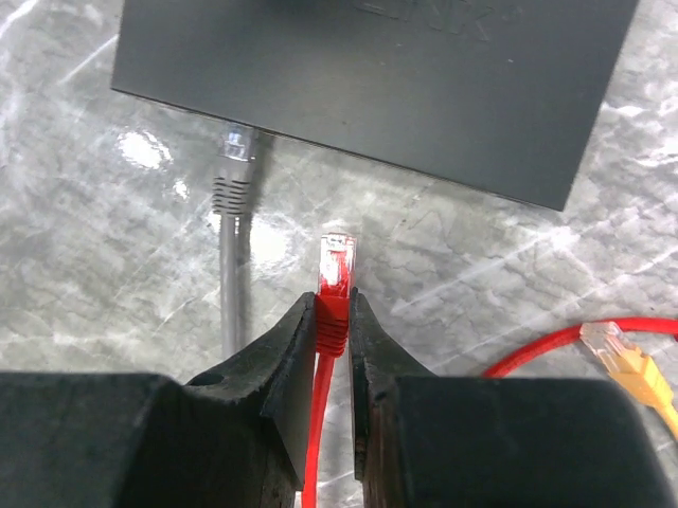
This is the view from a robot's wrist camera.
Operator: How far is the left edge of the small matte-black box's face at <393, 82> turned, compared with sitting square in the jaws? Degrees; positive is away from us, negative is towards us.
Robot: 2
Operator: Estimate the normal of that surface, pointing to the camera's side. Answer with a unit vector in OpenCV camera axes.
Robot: (-0.07, 0.19, -0.98)
